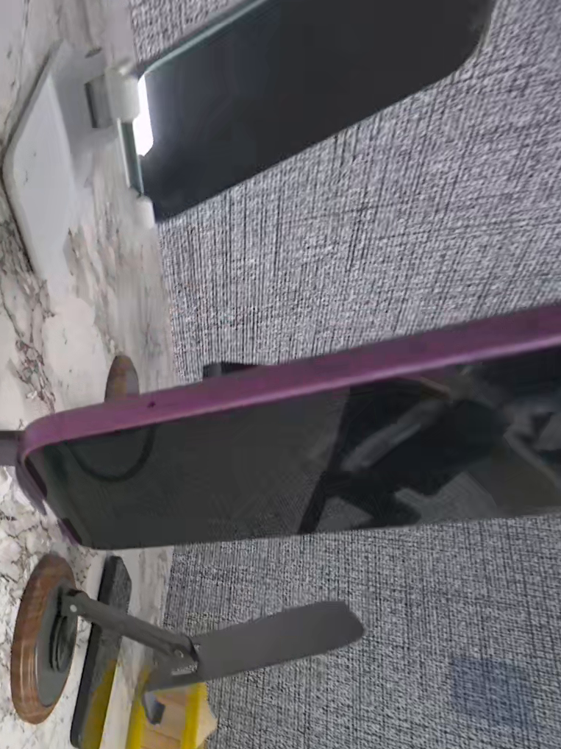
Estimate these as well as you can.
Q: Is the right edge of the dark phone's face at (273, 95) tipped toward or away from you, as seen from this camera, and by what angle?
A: away from me by 35 deg
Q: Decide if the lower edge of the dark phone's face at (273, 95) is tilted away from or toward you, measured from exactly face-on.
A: away from me
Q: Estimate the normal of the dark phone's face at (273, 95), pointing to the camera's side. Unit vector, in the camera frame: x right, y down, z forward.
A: [0.52, 0.64, -0.57]
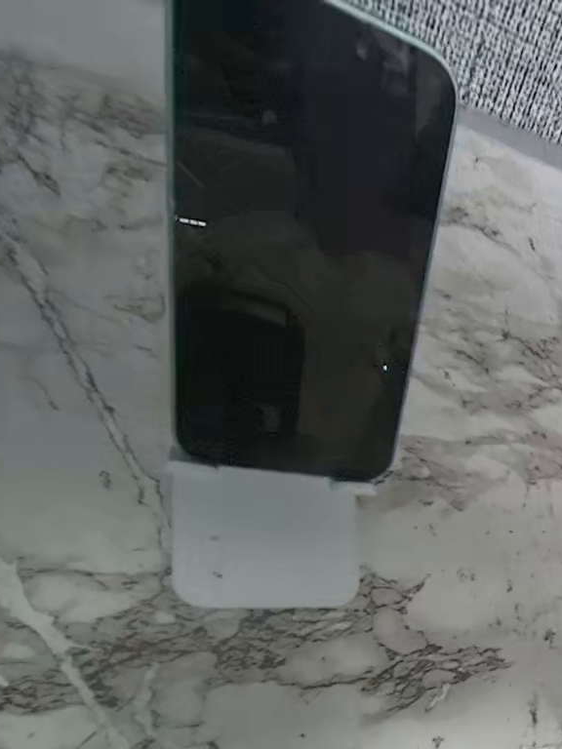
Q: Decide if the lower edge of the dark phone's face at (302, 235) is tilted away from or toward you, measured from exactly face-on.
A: away from me
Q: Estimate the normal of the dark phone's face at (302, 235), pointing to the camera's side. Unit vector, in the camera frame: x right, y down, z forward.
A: [0.01, 0.47, -0.88]
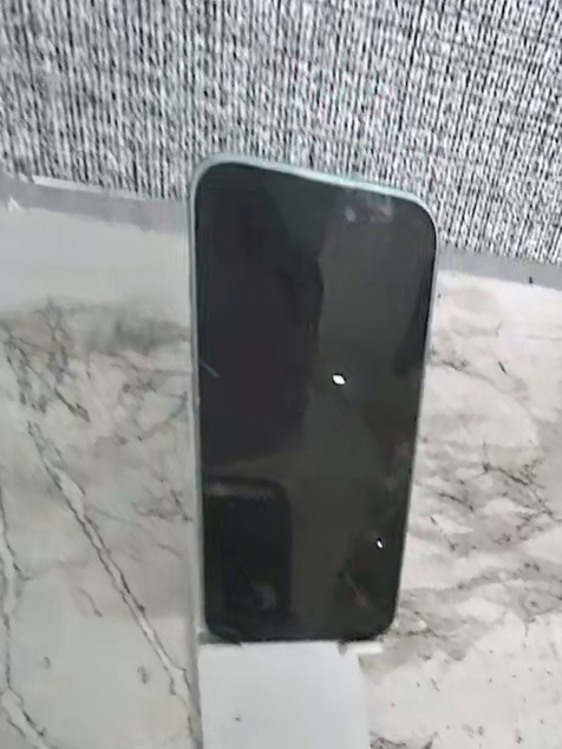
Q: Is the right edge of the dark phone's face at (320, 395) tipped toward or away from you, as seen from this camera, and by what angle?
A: away from me by 8 deg
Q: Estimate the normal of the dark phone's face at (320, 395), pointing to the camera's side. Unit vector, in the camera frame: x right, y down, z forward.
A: [0.09, 0.28, -0.95]
